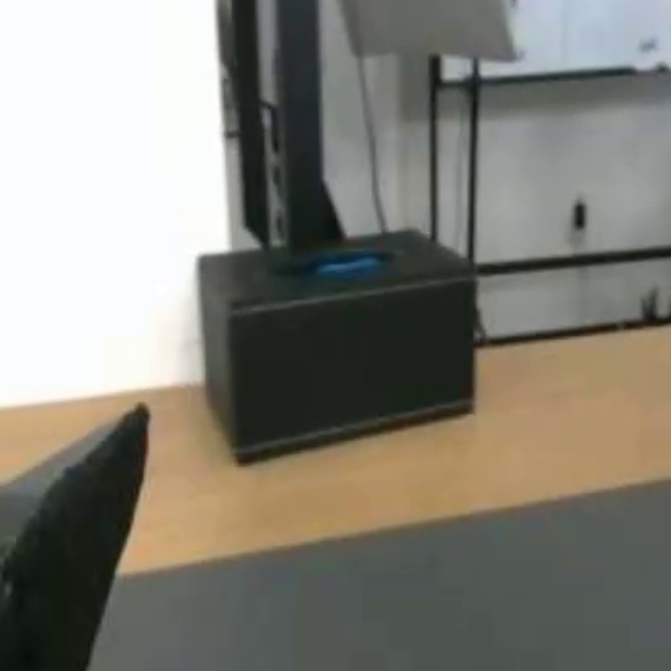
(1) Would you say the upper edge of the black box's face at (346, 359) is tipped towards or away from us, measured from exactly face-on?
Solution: towards
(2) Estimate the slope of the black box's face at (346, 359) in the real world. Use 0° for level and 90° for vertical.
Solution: 90 degrees
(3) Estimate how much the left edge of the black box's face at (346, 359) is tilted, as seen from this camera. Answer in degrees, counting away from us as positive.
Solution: -19
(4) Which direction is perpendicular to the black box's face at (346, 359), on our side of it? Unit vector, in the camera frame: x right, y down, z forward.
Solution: (0.31, 0.26, -0.91)
